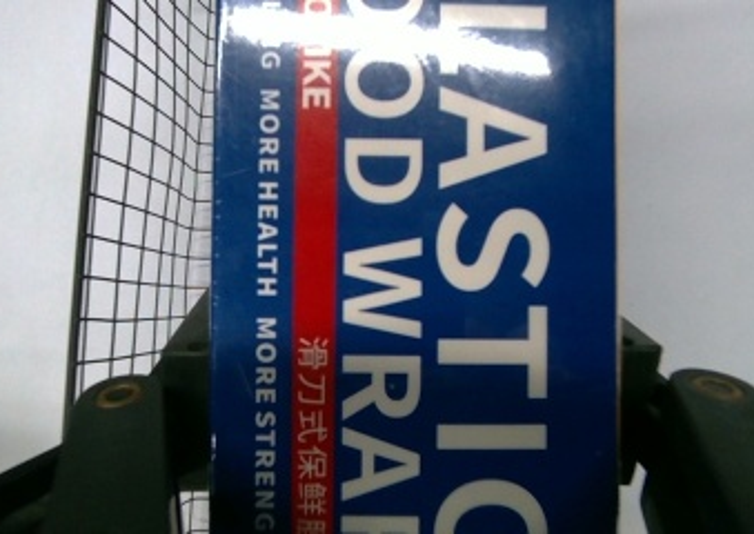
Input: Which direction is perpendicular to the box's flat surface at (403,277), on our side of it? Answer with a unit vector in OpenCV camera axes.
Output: [0.05, -0.01, -1.00]
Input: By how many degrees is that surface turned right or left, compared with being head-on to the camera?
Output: Right by 6°
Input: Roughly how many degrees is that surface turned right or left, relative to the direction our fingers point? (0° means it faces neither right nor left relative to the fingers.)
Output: Left by 1°
